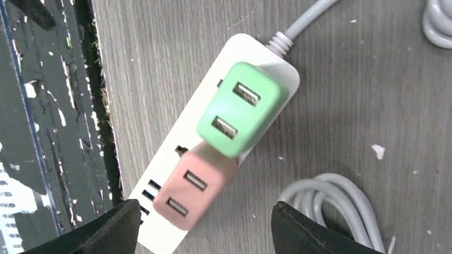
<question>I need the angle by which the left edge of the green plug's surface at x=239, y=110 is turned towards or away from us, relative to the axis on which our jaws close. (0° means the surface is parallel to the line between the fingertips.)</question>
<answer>Away from us by 18 deg.</answer>
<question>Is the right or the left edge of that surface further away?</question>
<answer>The left edge.</answer>
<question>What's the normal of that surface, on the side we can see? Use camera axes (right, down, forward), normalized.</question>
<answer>x=-0.25, y=0.09, z=-0.96</answer>
